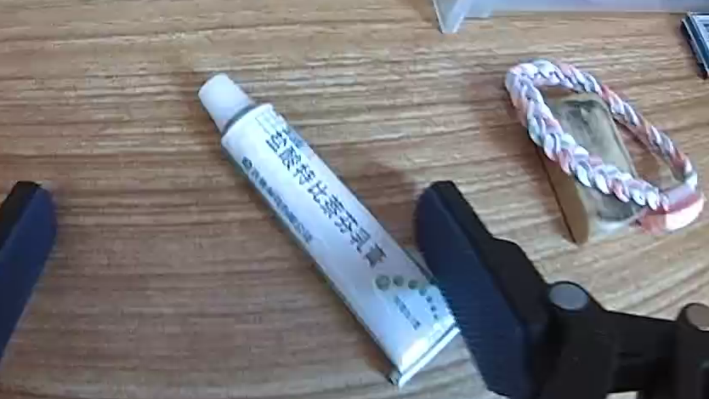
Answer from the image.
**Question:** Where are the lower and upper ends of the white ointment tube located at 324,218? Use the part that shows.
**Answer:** 442,352 and 208,80

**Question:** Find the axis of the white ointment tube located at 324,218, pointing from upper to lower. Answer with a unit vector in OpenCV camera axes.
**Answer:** x=0.66, y=0.75, z=-0.01

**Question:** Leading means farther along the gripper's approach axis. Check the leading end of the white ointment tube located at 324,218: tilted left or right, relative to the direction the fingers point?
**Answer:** left

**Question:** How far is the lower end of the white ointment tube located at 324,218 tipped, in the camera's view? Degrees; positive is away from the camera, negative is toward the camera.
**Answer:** -1

